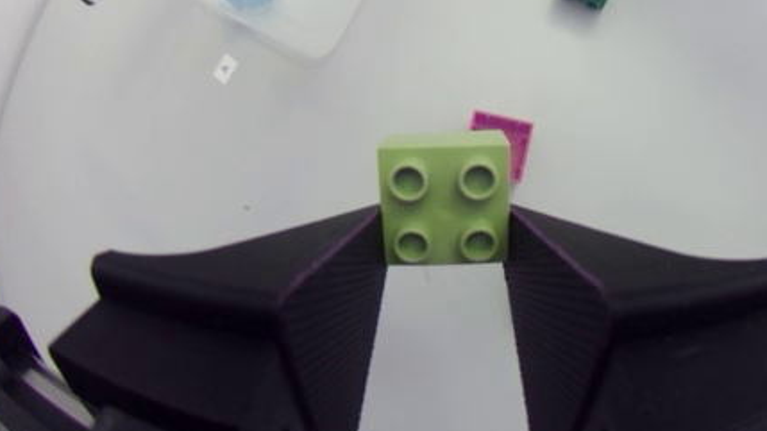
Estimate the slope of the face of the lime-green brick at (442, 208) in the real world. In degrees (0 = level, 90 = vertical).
16°
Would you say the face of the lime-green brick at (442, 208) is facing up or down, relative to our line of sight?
down
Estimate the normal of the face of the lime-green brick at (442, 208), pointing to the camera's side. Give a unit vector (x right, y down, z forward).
(-0.17, 0.32, -0.93)
